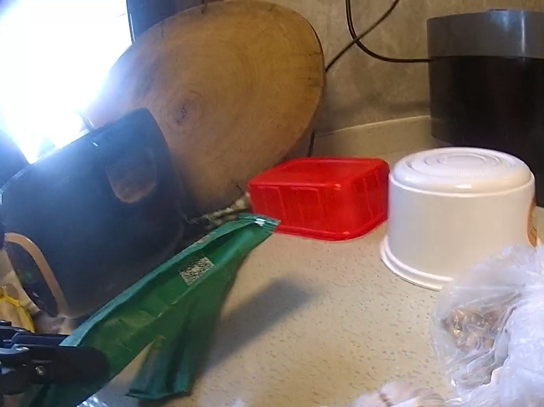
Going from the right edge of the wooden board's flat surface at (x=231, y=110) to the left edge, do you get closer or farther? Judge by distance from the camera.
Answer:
Farther
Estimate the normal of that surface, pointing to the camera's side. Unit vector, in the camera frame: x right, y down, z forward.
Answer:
x=-0.20, y=0.02, z=-0.98
